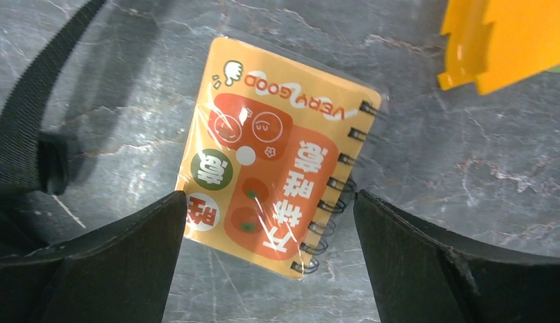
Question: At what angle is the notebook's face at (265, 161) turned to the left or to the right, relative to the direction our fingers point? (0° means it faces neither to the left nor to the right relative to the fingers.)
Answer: To the left by 5°

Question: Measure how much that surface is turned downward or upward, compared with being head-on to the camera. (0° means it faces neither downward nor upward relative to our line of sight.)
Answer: Downward by 15°

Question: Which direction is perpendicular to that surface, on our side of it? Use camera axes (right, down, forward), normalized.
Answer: [-0.05, 0.26, -0.97]

